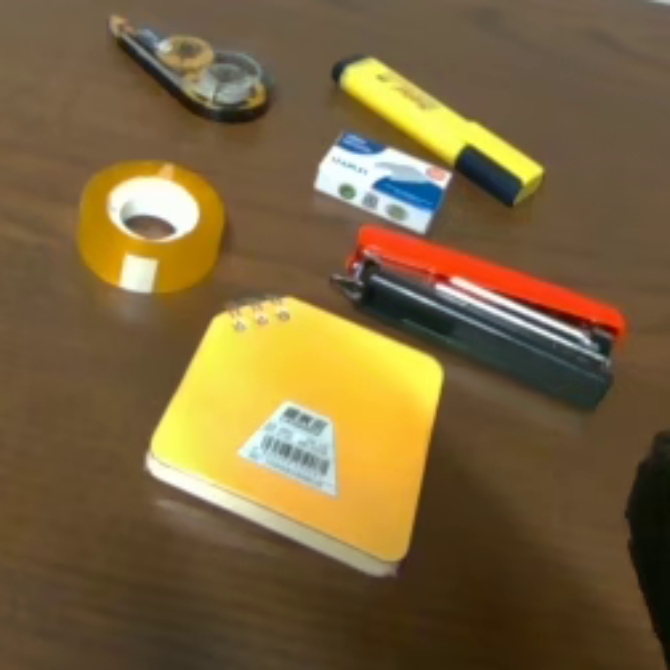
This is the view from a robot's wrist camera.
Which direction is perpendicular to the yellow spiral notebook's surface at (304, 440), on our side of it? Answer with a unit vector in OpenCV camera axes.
[0.24, -0.61, -0.76]

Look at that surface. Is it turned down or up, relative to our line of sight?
Up

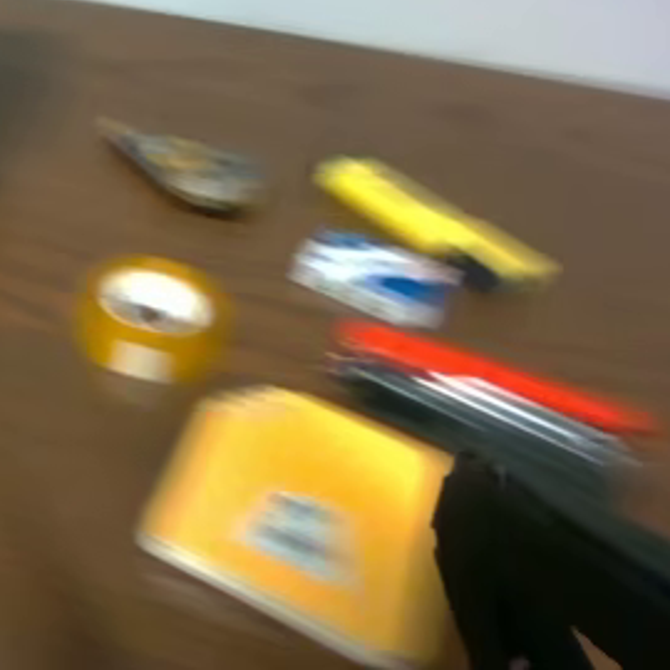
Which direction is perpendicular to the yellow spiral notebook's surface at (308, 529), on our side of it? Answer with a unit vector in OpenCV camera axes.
[0.26, -0.67, -0.70]

